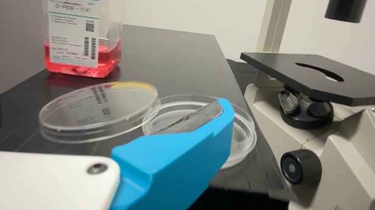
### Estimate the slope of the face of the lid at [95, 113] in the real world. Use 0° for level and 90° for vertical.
1 deg.

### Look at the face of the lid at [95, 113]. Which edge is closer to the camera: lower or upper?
The lower edge.

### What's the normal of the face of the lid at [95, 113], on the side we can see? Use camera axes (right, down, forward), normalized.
(0.11, -0.89, -0.44)

